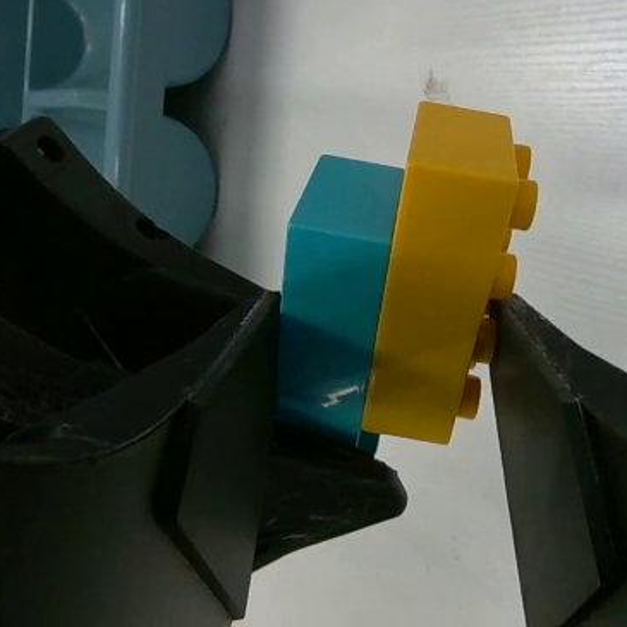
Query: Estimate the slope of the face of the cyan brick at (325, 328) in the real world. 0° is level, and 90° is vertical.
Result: 44°
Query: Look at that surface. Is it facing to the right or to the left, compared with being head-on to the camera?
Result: Left
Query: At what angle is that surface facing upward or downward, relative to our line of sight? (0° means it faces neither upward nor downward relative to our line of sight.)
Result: 33° down
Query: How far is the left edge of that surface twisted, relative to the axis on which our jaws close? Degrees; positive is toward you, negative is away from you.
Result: -5
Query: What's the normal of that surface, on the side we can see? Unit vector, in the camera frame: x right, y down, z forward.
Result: (-0.19, 0.52, -0.83)
